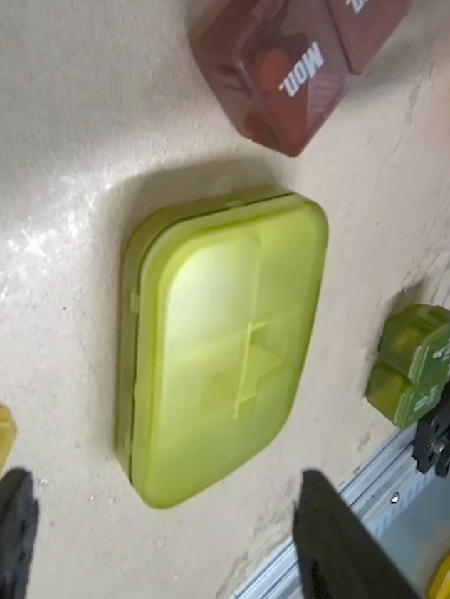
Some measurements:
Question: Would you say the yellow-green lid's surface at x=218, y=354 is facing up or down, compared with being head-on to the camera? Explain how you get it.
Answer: Normal (right, down, forward): x=0.62, y=0.46, z=-0.63
Result: down

